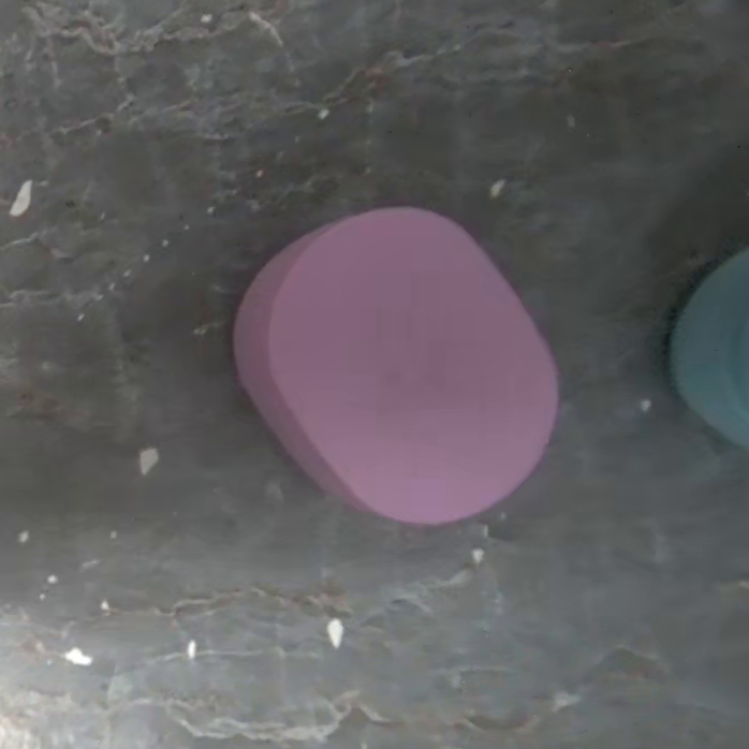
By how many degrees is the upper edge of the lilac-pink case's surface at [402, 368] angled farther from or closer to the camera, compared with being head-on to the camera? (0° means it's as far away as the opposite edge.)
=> closer to the camera by 2°
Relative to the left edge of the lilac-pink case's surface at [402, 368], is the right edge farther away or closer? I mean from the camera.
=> farther away
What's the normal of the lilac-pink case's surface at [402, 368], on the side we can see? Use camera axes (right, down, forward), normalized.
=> (0.46, 0.04, -0.89)
